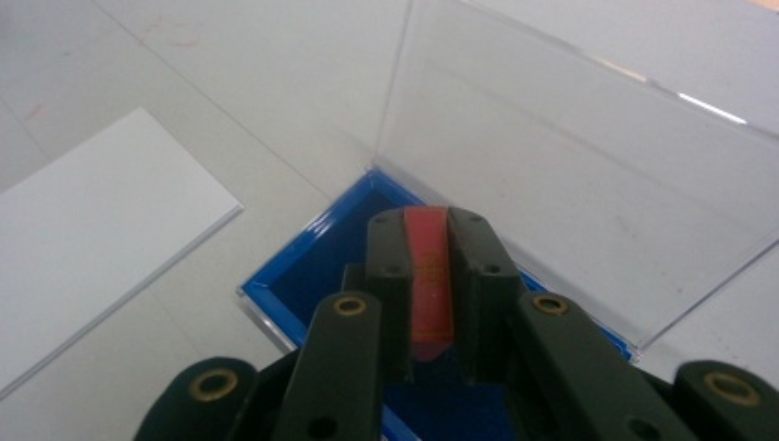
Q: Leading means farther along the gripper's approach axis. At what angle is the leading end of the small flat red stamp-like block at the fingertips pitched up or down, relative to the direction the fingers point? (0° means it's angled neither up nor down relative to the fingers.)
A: 42 degrees up
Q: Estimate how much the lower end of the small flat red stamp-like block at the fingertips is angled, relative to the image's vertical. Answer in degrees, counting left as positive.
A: -5
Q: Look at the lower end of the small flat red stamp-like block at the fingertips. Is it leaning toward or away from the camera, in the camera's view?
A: toward
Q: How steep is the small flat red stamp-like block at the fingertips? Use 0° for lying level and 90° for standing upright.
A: 0 degrees
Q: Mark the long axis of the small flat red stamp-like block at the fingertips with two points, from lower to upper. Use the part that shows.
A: (439, 358) and (425, 205)
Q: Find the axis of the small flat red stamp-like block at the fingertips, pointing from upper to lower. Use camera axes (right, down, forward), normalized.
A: [0.03, 0.86, -0.51]
